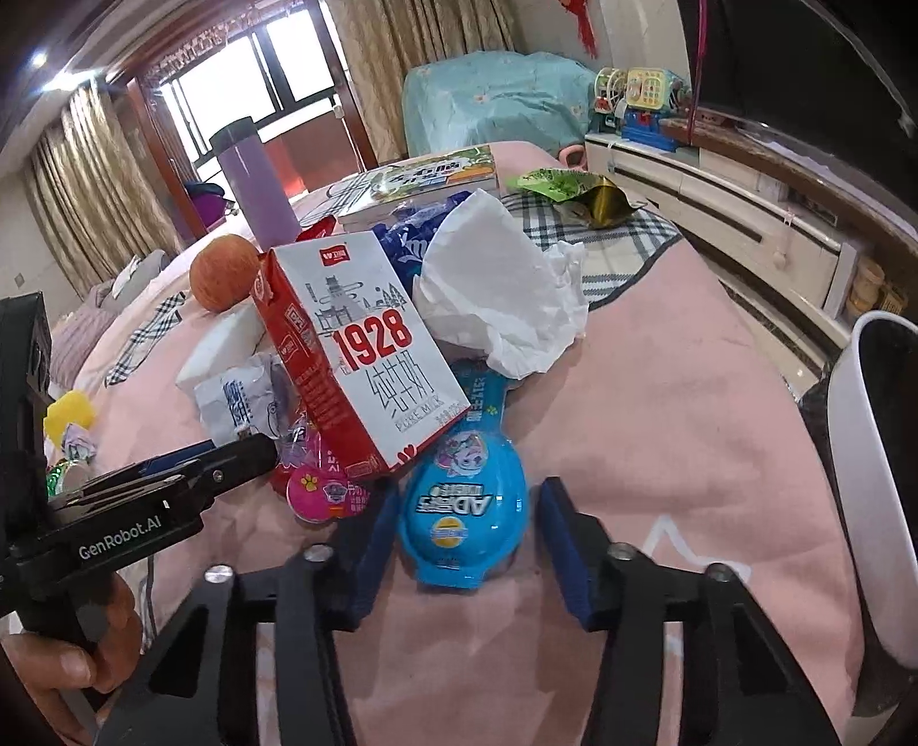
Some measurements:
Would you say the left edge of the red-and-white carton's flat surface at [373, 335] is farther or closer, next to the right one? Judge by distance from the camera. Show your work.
Normal (right, down, forward): (0.63, -0.32, -0.70)
Result: Closer
